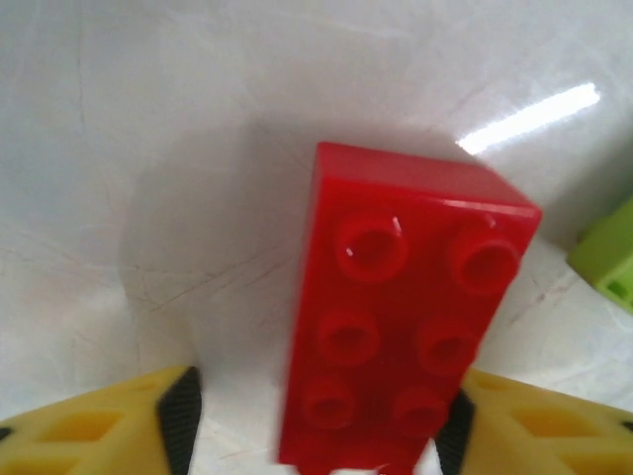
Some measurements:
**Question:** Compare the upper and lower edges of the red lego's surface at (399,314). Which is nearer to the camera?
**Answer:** upper

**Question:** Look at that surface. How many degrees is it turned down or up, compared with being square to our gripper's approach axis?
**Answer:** down by 1 degree

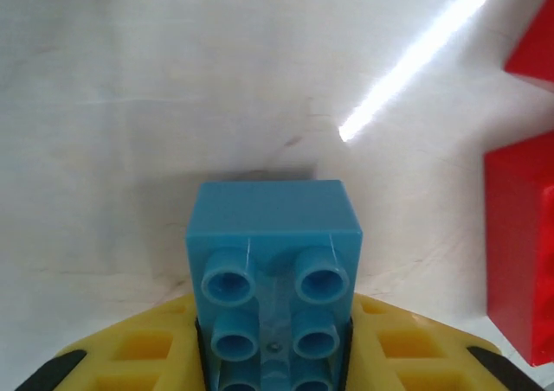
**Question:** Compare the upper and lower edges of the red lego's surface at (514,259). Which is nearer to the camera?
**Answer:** upper

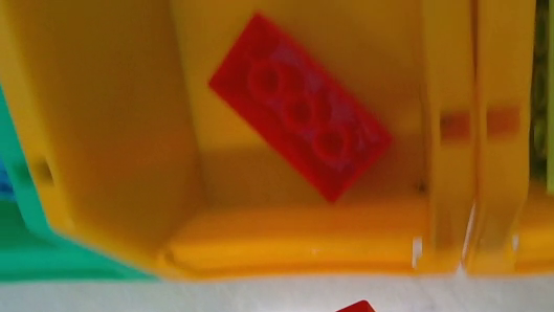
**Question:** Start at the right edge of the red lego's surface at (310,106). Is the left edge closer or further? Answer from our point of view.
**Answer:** further

